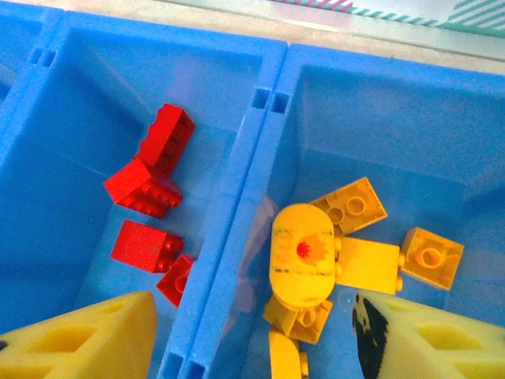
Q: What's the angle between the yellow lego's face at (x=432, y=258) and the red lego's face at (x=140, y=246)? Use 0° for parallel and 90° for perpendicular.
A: 12°.
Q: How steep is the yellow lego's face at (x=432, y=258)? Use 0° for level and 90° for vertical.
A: 11°.
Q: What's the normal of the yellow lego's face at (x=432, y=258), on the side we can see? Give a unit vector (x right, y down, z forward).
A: [-0.31, -0.12, -0.94]
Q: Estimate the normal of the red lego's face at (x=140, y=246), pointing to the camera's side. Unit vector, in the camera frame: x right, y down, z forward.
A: [-0.13, -0.25, -0.96]
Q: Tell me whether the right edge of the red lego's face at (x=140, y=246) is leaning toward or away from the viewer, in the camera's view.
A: Toward.
